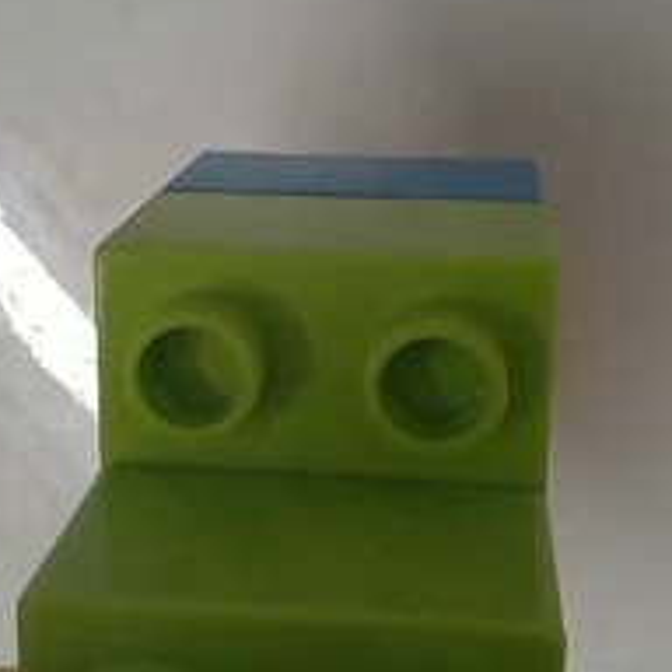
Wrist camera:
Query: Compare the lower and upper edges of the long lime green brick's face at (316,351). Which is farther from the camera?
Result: Lower.
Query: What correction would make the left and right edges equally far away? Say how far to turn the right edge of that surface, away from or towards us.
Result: Turn it 6° away from us.
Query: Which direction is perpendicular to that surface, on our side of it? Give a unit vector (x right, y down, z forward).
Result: [-0.09, 0.17, -0.98]
